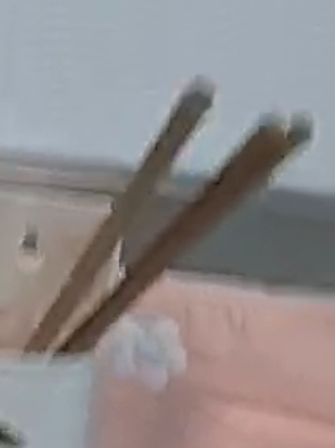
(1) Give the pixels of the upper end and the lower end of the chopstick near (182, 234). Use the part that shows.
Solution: (300, 112) and (64, 356)
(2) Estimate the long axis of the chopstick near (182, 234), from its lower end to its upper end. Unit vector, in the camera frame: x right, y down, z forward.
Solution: (0.52, -0.56, -0.65)
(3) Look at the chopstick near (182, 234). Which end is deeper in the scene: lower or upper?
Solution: Lower
